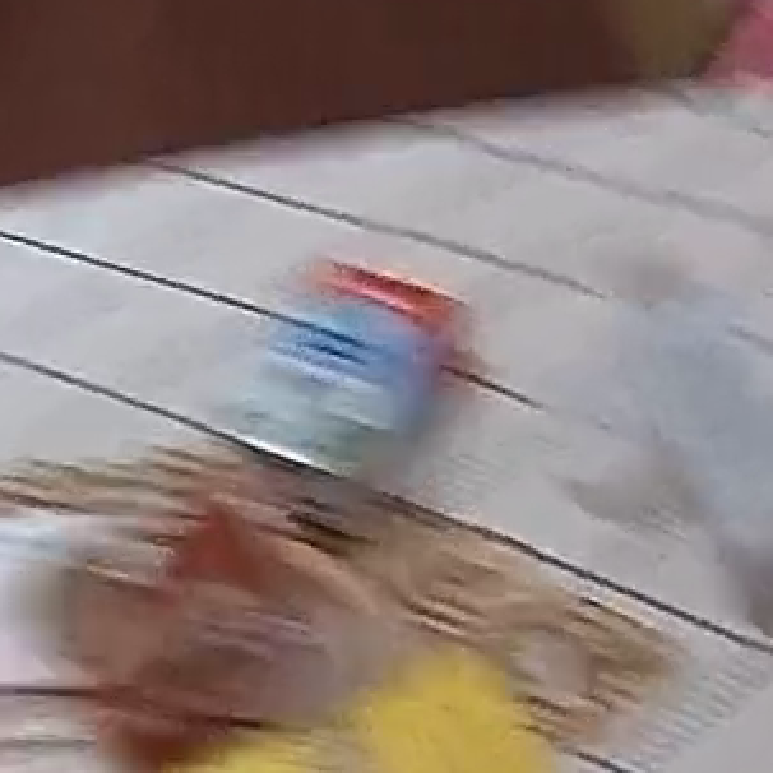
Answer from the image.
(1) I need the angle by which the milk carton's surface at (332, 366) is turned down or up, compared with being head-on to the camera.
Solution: 43 deg up
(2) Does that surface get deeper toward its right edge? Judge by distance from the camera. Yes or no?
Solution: no
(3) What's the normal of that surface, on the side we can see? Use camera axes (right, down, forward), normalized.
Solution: [-0.10, -0.66, -0.74]
